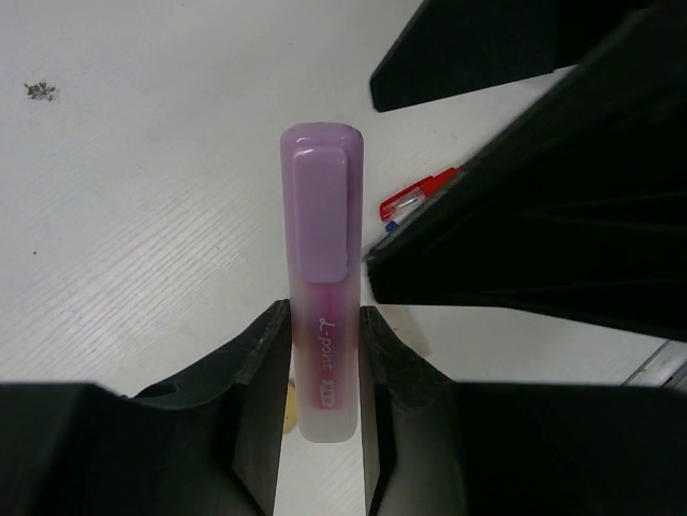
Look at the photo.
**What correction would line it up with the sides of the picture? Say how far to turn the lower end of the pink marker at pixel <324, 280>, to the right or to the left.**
turn it 1 degree to the left

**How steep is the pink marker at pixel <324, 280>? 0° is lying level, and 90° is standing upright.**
33 degrees

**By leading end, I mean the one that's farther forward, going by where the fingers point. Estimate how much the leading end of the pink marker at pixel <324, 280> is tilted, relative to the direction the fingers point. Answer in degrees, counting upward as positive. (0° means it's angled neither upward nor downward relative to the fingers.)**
68

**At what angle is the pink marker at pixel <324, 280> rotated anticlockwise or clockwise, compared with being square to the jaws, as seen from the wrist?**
0 degrees

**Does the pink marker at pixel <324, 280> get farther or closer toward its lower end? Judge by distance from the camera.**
farther

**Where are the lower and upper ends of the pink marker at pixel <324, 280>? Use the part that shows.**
<326, 441> and <322, 123>

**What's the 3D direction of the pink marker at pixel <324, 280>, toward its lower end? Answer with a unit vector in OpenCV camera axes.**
x=-0.01, y=0.89, z=0.46

